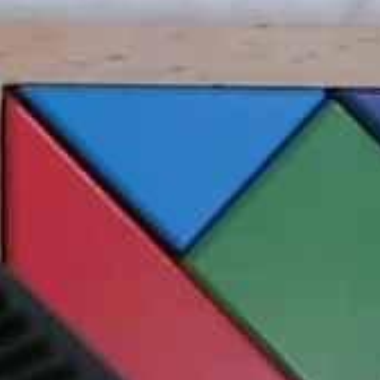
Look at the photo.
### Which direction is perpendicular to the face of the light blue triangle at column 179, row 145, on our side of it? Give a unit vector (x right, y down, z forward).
x=0.37, y=0.02, z=-0.93

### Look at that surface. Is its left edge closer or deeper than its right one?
Closer.

